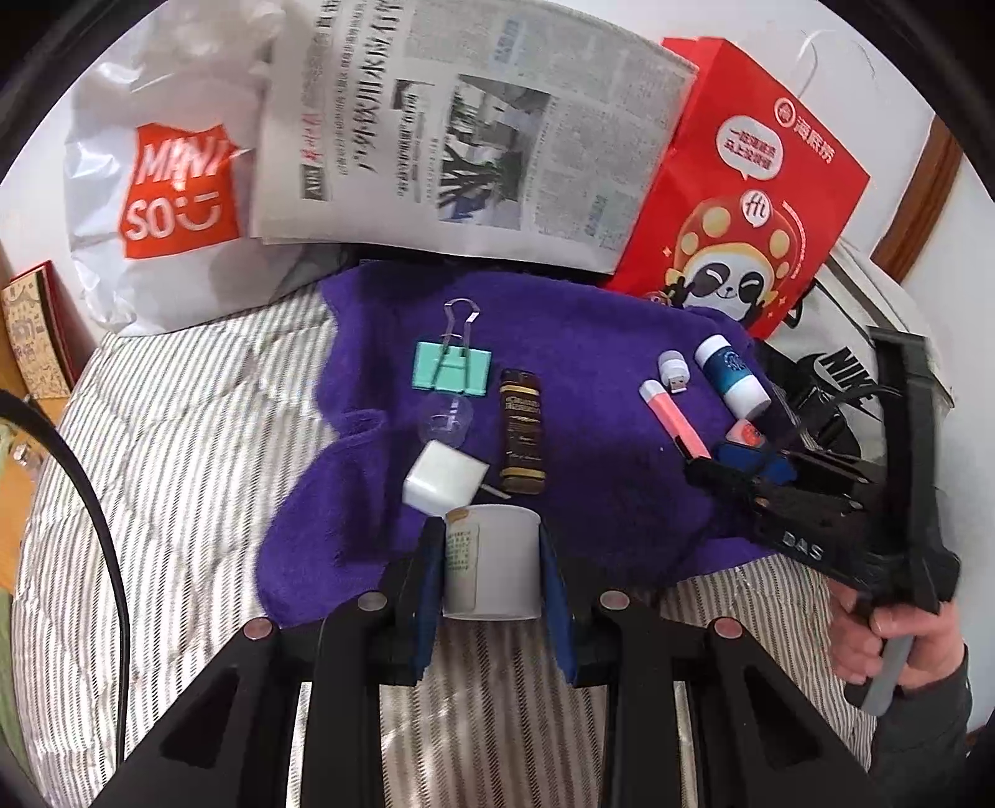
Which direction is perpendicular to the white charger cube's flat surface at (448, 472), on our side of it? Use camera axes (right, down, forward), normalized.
[0.23, -0.59, -0.77]
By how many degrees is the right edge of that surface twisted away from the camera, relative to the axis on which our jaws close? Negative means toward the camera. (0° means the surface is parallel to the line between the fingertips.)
12
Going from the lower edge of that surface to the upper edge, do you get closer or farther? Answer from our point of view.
farther
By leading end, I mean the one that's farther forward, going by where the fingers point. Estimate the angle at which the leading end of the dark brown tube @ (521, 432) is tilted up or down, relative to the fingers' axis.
up by 39°
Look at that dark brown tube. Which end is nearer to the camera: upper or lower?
the lower end
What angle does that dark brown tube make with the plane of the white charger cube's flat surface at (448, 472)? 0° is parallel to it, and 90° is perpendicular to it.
2°
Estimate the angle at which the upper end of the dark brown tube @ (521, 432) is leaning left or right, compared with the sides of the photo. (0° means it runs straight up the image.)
left by 3°
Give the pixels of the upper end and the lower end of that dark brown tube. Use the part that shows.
(518, 368) and (524, 495)
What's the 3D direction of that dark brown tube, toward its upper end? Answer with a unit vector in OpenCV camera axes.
[-0.01, -0.77, 0.63]
